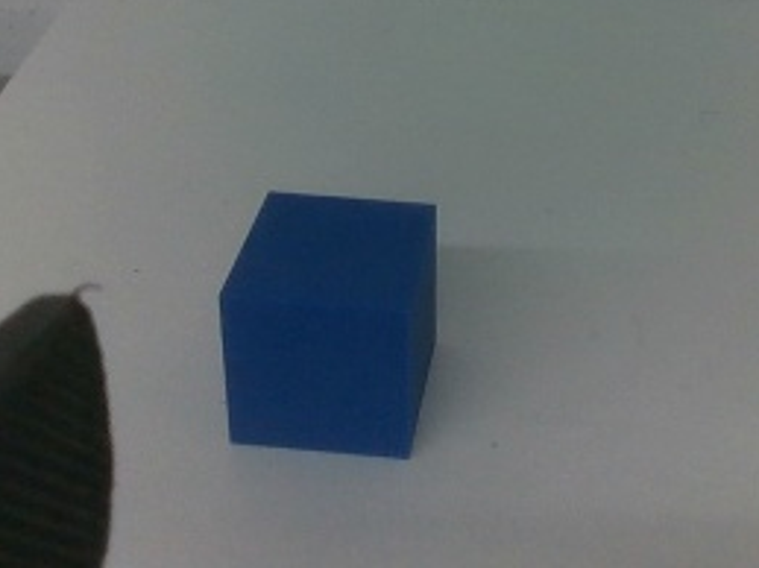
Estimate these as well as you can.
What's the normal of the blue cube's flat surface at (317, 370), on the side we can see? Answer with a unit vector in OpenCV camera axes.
x=-0.16, y=0.63, z=-0.76
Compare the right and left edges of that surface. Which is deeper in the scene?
The left edge.
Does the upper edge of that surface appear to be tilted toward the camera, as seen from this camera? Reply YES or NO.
YES
